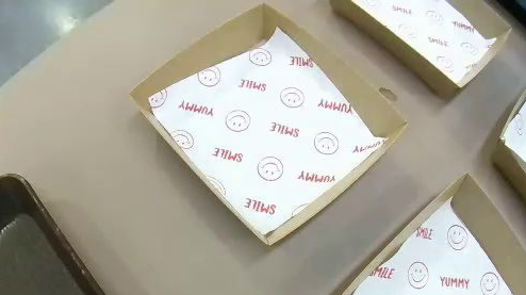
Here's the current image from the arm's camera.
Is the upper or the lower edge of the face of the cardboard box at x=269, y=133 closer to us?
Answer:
the lower edge
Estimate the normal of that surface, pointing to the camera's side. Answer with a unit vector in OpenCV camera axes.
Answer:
[0.05, -0.43, -0.90]
